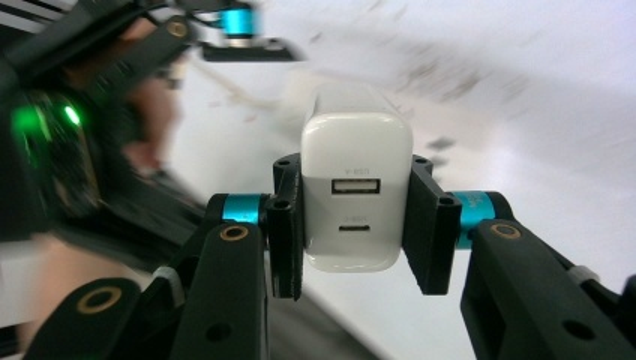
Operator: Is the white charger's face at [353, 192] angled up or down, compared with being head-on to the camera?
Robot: down
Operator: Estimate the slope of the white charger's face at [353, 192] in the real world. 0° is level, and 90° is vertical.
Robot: 46°
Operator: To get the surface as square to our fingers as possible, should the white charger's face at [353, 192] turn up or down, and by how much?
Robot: turn it 2° up
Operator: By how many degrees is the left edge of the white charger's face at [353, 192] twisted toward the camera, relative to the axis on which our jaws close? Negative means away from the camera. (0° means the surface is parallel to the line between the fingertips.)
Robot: -2
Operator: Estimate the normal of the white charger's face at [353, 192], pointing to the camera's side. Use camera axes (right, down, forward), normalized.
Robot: x=-0.02, y=0.33, z=-0.94
